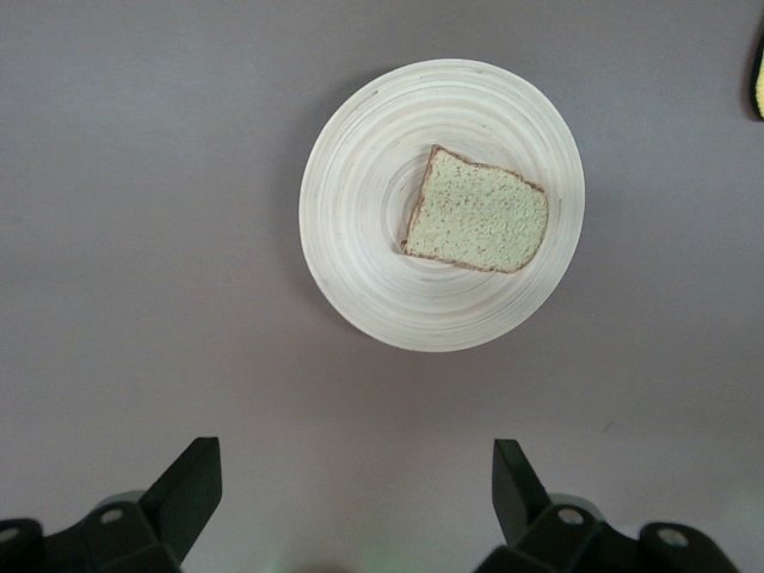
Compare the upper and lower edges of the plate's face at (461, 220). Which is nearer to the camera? Upper.
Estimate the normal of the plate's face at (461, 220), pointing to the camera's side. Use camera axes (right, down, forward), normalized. [0.00, 0.31, -0.95]
